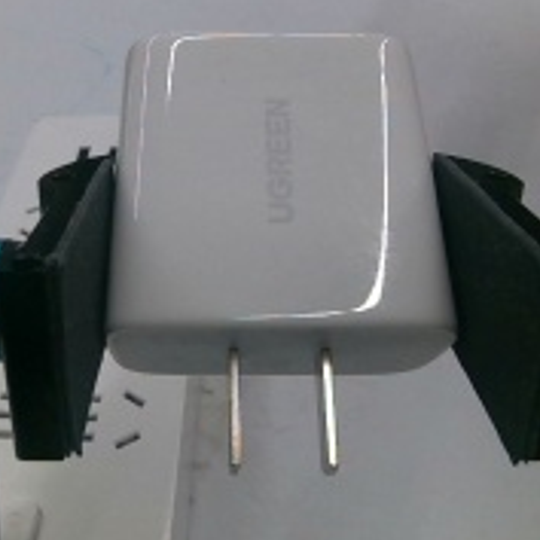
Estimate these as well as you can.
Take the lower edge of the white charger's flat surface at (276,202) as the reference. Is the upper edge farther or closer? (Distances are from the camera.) farther
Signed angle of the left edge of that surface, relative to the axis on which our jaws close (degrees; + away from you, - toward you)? 0
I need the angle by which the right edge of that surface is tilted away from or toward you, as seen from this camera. 5 degrees away
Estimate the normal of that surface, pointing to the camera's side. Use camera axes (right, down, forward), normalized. [0.07, -0.37, -0.92]
